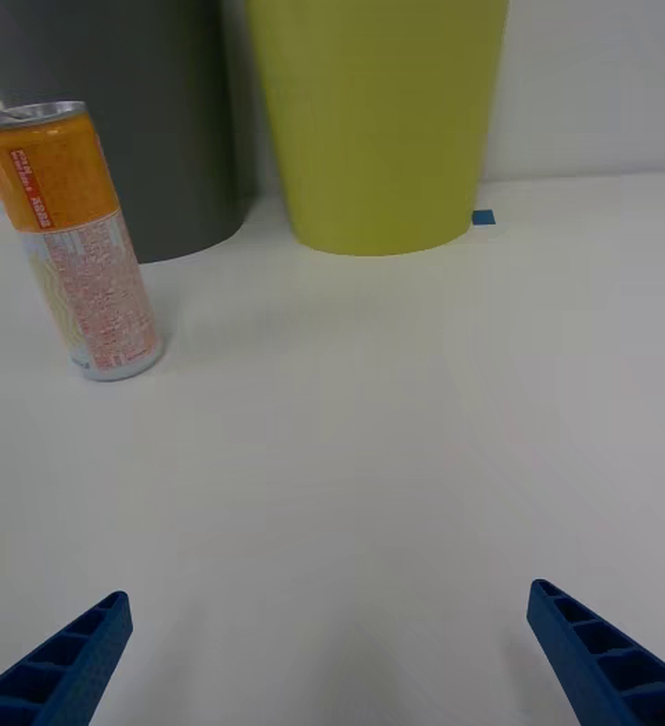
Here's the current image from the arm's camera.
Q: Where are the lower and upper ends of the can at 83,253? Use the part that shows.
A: 126,377 and 31,104
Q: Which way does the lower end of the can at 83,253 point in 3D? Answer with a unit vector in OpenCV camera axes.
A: x=0.04, y=0.84, z=0.54
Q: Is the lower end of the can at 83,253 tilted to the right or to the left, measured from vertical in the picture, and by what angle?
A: to the right by 19 degrees
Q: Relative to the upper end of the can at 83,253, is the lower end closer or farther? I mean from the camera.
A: farther
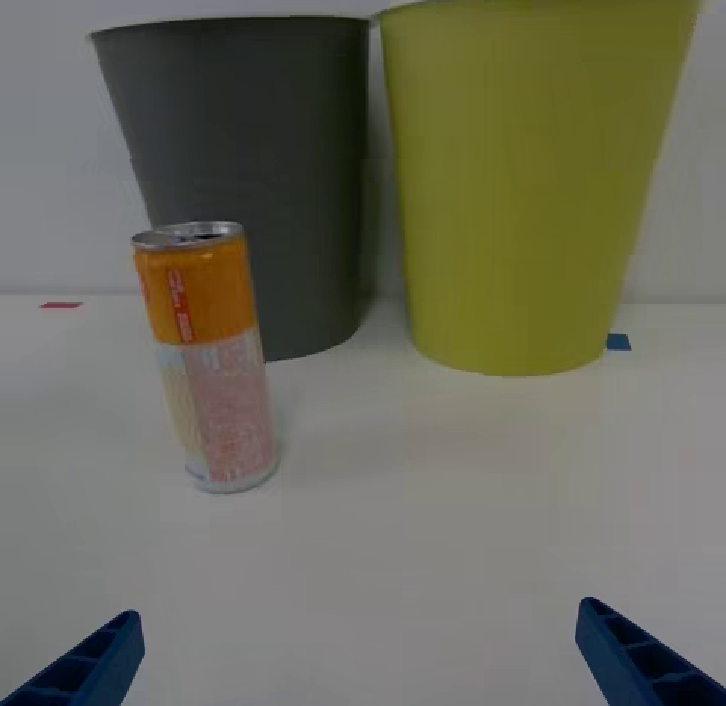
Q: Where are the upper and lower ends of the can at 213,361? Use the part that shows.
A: 192,222 and 234,492
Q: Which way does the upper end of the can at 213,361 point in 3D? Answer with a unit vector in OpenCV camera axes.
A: x=-0.02, y=-0.93, z=-0.38
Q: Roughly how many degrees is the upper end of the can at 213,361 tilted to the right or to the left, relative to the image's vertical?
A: to the left by 9 degrees
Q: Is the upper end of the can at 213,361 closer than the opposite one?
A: yep
